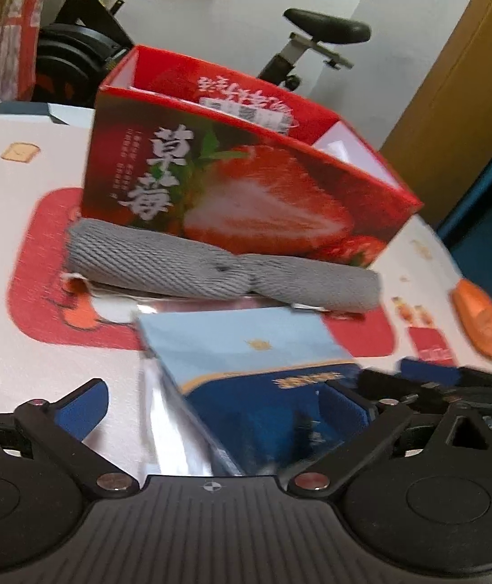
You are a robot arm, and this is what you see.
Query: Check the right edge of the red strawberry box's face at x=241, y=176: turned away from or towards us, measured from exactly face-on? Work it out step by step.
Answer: Normal (right, down, forward): (0.13, 0.76, -0.64)
Result: away
